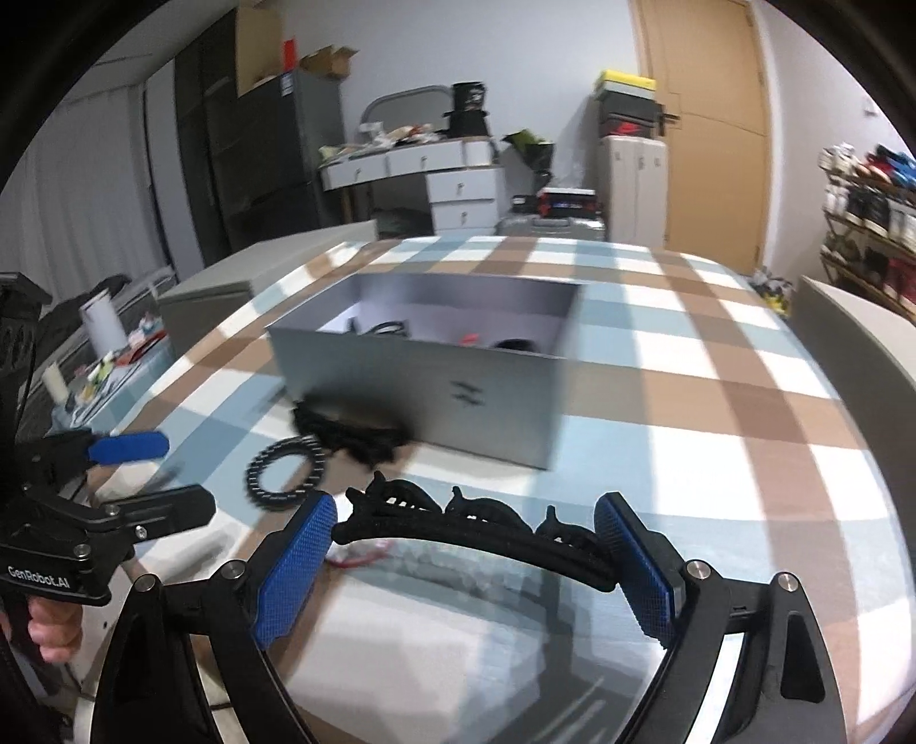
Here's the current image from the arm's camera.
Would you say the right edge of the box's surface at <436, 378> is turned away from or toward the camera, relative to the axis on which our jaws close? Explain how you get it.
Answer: Normal (right, down, forward): [-0.40, 0.52, -0.76]
Line between the fingertips: [1.00, 0.00, -0.02]
Result: Toward the camera
